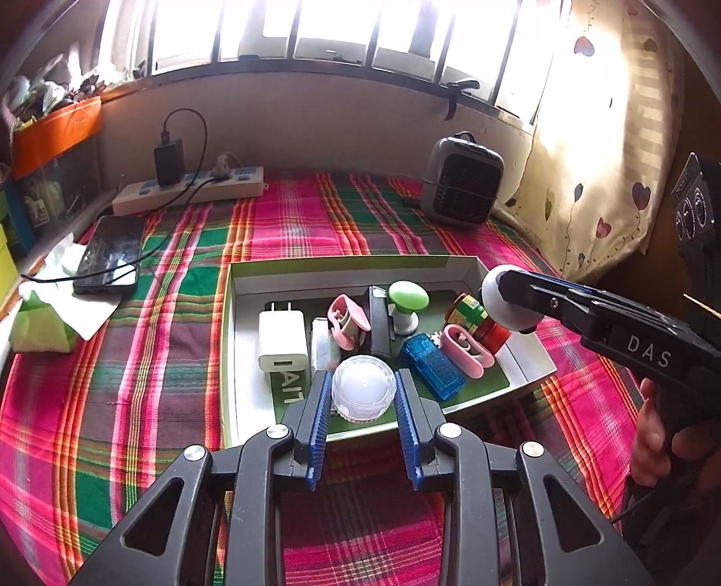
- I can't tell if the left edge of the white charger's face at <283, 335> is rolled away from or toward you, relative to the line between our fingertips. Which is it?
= Toward.
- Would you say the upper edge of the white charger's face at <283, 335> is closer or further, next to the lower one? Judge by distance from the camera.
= Further.
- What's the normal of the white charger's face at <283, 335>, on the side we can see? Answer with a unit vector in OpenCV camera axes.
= [0.18, -0.74, -0.65]
